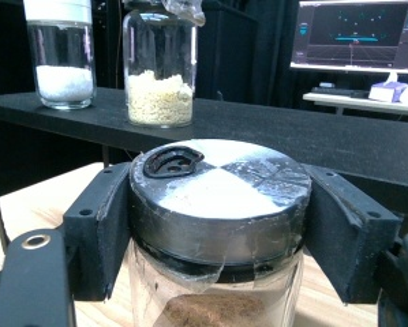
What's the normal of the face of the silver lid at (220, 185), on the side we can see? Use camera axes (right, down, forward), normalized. (0.04, -0.90, -0.42)
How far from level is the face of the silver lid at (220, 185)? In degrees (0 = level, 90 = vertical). 5 degrees
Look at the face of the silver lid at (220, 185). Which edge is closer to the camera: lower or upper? lower
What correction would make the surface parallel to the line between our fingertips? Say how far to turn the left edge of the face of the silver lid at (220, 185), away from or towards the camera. 0 degrees
